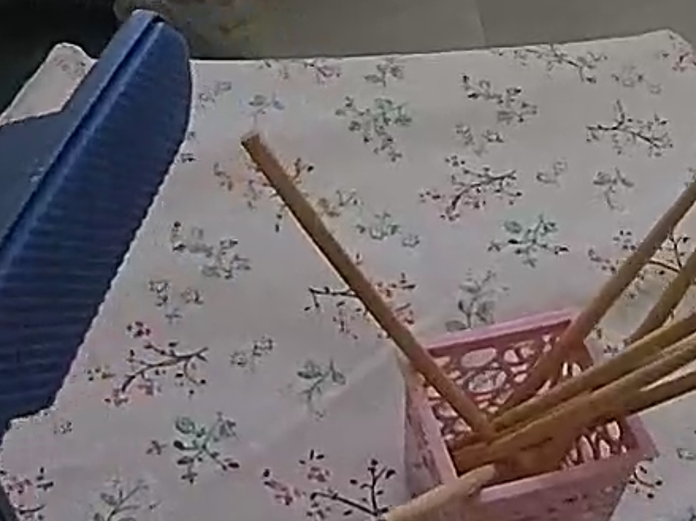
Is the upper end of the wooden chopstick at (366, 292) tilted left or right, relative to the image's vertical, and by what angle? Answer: 39° left
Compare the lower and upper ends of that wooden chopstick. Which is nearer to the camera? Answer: upper
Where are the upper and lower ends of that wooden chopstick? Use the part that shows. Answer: (248, 135) and (493, 441)
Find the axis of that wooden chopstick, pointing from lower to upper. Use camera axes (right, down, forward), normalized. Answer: (-0.55, -0.75, -0.37)
